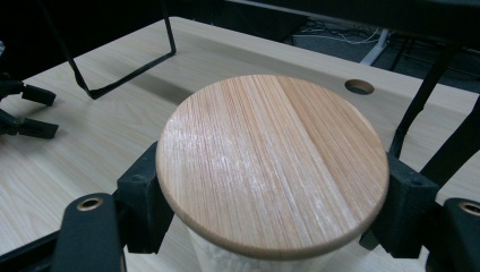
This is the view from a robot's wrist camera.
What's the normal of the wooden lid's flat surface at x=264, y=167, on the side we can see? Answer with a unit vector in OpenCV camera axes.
x=0.02, y=-0.69, z=-0.72
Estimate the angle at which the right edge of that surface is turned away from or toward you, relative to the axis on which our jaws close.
0 degrees.
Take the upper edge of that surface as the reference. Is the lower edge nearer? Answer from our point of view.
Yes.
